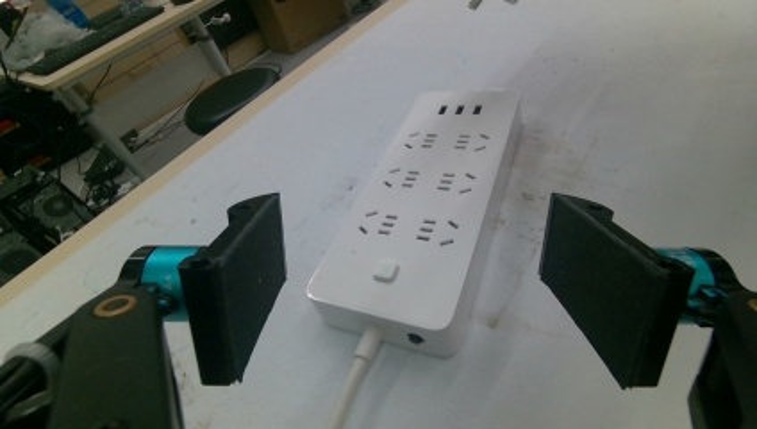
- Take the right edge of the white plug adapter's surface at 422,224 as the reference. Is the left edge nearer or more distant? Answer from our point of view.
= more distant
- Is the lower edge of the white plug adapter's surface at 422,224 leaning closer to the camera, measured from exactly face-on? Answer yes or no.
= yes
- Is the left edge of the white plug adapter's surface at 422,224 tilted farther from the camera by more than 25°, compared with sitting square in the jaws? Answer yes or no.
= no
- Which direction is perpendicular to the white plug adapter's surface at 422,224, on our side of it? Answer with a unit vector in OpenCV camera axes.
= [-0.25, -0.68, -0.69]
